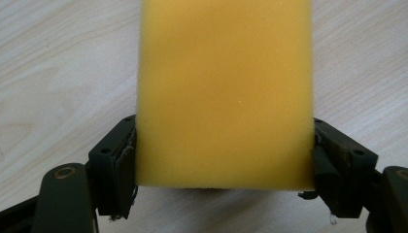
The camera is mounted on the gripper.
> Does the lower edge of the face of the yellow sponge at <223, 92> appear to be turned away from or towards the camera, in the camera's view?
Towards
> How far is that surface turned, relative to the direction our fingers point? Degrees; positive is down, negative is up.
-22
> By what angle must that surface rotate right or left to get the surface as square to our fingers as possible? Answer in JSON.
{"turn": "right", "degrees": 3}
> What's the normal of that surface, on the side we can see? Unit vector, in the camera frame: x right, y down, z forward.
(-0.03, -0.07, -1.00)
